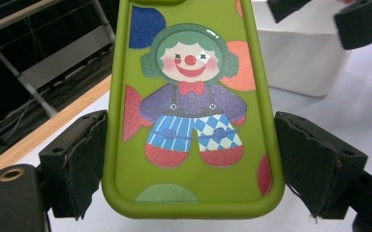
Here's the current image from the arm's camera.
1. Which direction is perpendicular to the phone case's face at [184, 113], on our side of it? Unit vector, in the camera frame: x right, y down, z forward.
[0.08, -0.34, -0.94]
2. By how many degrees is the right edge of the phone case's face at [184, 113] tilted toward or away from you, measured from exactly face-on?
Away by 5°.
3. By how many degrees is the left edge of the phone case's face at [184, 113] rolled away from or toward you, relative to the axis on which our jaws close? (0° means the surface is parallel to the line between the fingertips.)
Toward by 1°.
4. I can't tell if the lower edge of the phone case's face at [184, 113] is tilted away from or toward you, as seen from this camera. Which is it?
Toward.
